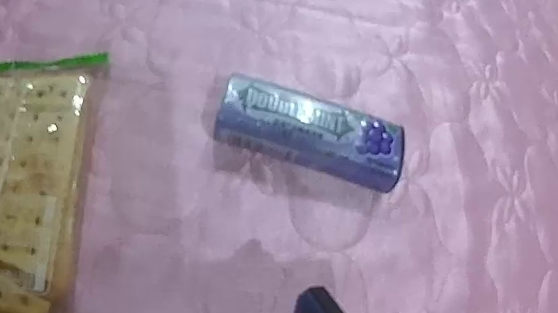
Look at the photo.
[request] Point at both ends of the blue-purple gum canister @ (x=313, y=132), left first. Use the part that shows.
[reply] (x=219, y=101) and (x=404, y=166)
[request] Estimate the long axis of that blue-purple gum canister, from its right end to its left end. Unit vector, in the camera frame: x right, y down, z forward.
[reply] x=-0.95, y=-0.32, z=-0.07
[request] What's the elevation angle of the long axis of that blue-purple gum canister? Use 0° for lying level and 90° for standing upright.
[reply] 0°
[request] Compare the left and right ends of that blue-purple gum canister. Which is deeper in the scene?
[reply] Right
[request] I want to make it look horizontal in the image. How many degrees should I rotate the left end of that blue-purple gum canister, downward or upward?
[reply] Turn it 20° down
